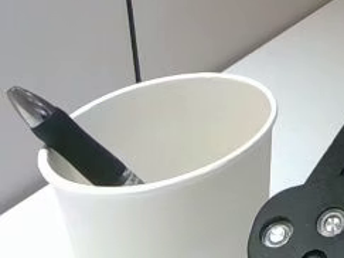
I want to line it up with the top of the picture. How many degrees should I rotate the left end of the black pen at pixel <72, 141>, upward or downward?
turn it 39° down
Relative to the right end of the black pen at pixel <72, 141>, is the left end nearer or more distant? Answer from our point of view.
nearer
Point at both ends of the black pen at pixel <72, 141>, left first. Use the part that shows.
<8, 89> and <133, 192>
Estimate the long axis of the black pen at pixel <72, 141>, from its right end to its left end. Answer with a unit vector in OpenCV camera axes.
(-0.65, -0.64, -0.41)
